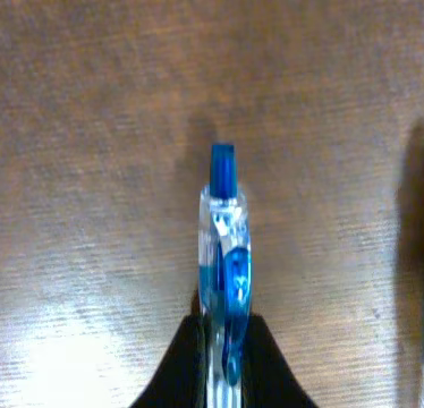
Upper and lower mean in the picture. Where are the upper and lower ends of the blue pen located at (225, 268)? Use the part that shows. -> (223, 144) and (227, 407)
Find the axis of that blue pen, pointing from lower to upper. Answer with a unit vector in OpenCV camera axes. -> [-0.02, -1.00, -0.06]
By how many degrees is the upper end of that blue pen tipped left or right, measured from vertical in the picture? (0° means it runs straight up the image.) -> 1 degree left
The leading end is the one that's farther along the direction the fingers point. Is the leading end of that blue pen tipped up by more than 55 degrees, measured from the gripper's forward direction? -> yes
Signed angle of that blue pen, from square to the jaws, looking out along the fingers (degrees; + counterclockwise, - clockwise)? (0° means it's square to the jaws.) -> 1
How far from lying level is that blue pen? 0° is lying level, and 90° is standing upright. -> 15 degrees
